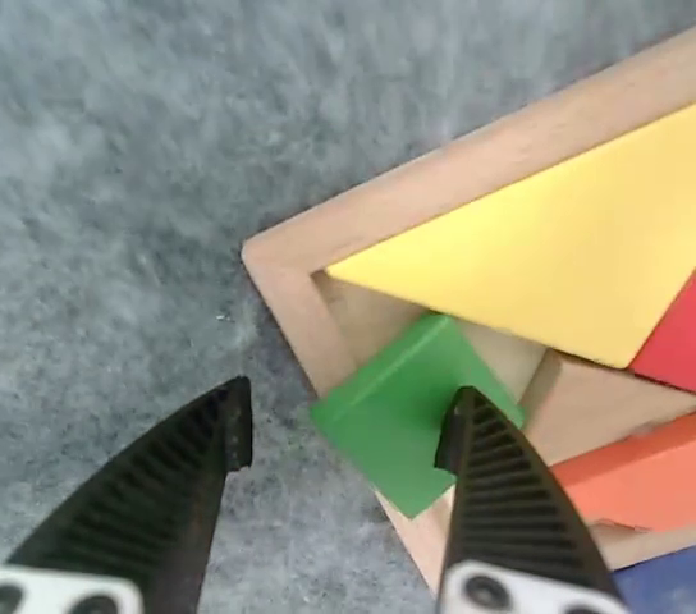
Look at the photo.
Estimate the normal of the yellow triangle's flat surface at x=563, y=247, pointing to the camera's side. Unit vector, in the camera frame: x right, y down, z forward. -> [0.06, 0.42, -0.91]
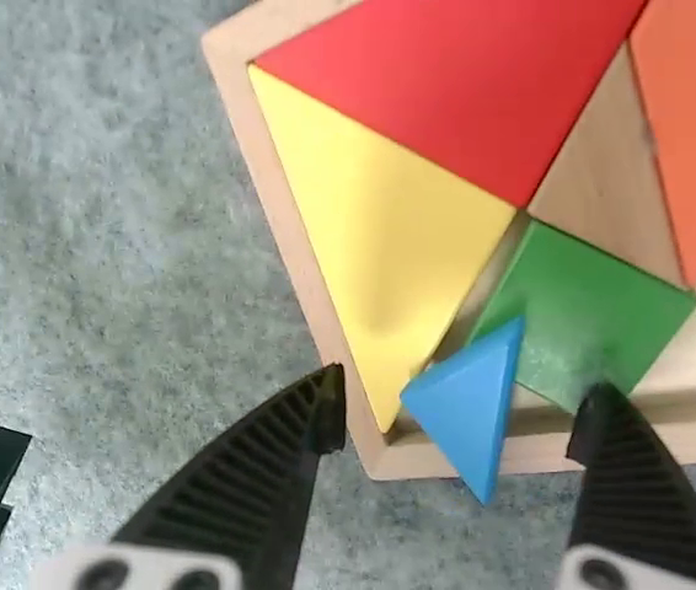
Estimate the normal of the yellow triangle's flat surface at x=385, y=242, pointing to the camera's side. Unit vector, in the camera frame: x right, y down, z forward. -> [-0.43, 0.34, -0.84]
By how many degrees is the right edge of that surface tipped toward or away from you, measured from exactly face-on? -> 23 degrees toward
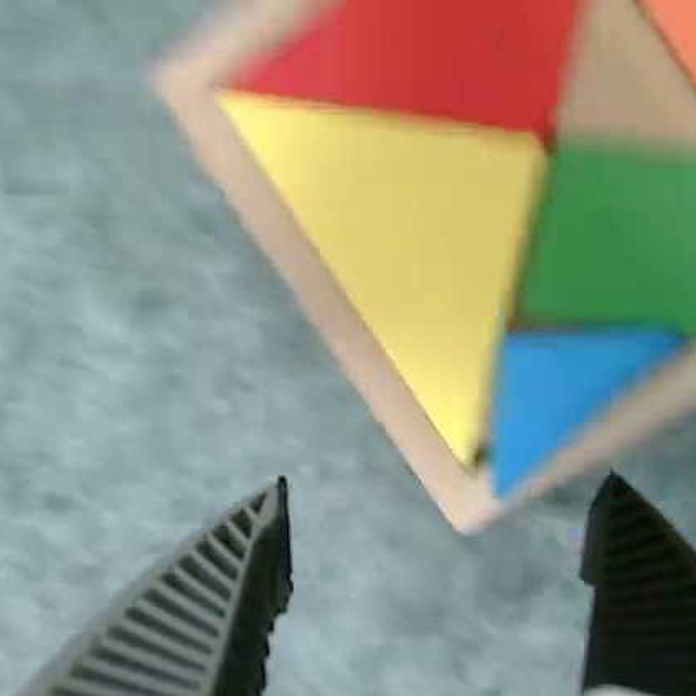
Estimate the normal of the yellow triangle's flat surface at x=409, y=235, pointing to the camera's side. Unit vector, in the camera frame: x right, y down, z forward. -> [-0.24, 0.12, -0.96]
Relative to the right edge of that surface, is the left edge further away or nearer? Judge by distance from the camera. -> further away
